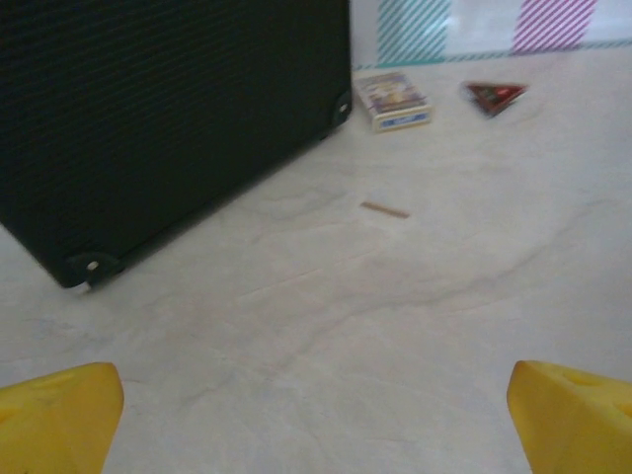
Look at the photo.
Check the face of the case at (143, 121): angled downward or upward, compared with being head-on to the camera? downward
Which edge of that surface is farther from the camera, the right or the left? the right edge
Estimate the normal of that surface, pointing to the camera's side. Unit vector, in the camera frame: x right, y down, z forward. x=0.71, y=0.50, z=-0.50
